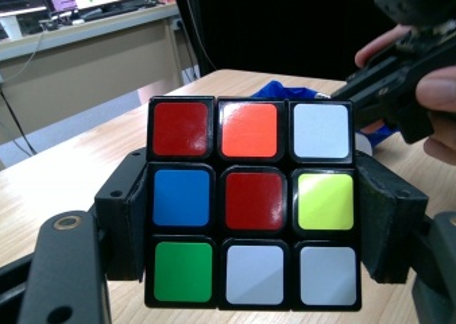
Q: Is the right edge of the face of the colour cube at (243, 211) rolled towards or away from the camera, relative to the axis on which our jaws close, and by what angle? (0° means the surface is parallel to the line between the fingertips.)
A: 2 degrees towards
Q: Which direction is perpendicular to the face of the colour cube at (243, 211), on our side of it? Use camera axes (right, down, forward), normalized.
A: (0.01, -0.12, -0.99)
